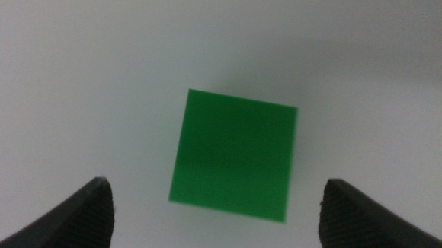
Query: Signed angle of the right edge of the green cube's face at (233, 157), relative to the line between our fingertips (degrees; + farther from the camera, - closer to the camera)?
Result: 0
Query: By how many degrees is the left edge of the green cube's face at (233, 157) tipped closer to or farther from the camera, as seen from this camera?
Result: 6° closer
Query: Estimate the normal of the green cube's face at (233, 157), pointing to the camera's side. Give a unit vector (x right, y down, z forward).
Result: x=0.07, y=-0.14, z=-0.99
